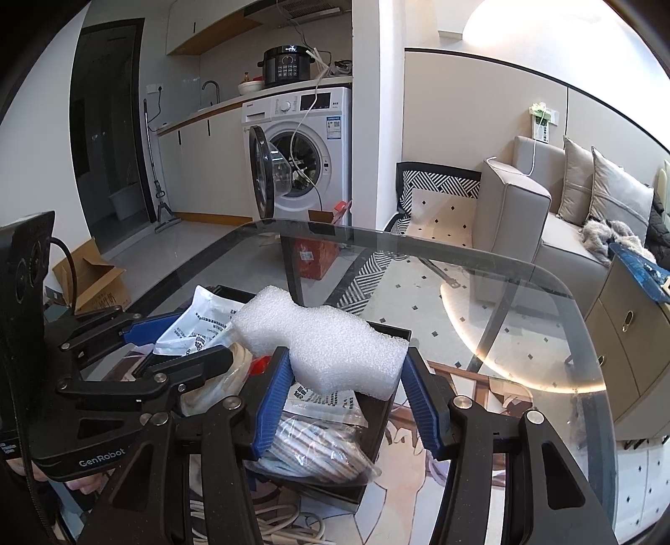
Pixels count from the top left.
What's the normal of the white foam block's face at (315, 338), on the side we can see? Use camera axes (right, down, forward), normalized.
(-0.12, -0.77, -0.63)
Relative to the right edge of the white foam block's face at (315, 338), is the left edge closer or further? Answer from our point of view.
Further.
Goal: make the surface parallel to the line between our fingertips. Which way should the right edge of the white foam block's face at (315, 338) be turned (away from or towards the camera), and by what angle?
Turn it 6° away from the camera.
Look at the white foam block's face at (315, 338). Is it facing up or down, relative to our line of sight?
Up.
